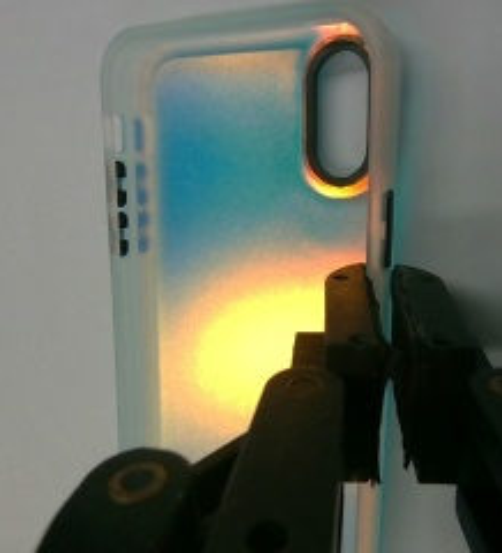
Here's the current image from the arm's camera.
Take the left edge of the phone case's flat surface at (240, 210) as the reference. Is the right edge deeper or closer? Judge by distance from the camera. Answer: closer
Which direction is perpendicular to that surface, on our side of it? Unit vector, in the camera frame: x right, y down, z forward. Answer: [-0.51, 0.17, -0.84]
